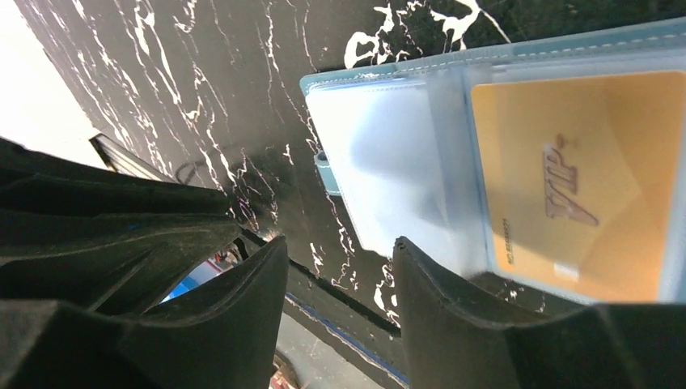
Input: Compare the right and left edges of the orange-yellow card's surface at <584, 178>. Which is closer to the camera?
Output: the right edge
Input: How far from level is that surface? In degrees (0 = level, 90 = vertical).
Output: 2°
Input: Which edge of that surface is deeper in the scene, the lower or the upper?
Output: the lower edge
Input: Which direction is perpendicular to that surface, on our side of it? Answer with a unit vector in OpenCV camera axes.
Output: [-0.65, 0.55, -0.52]
